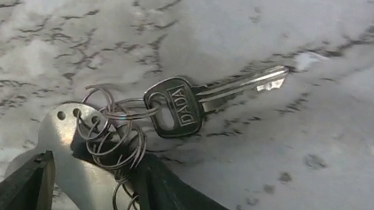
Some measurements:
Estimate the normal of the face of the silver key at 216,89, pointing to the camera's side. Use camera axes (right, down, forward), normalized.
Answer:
x=-0.15, y=0.13, z=-0.98
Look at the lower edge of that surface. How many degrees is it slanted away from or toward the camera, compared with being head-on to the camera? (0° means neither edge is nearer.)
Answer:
away from the camera by 5°
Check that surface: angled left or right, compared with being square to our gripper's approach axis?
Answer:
left
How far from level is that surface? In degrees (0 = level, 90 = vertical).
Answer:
5°
